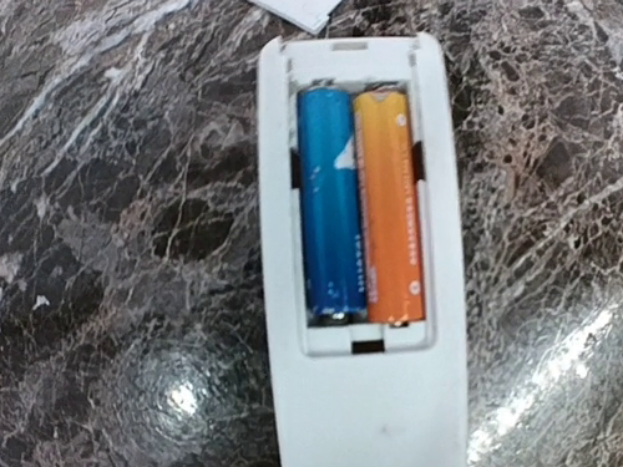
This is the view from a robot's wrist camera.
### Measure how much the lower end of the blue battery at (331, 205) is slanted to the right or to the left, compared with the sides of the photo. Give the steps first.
Ends: lower (336, 323); upper (327, 87)
Result: 2 deg right.

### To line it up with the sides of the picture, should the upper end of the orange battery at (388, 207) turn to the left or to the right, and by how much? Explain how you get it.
Ends: upper (379, 90); lower (396, 324)
Result: Turn it 4 deg right.

